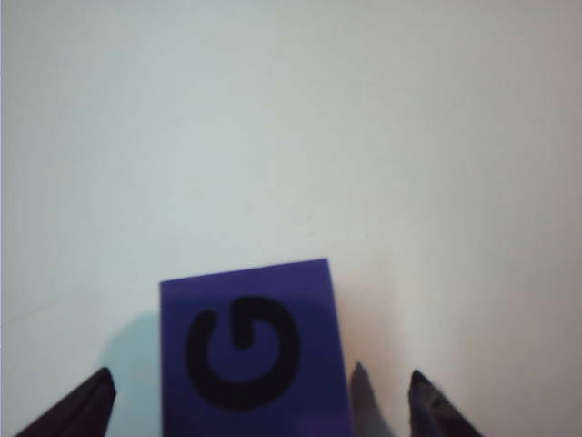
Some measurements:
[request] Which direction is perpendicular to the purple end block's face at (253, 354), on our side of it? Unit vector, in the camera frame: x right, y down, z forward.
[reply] (-0.06, -0.30, -0.95)
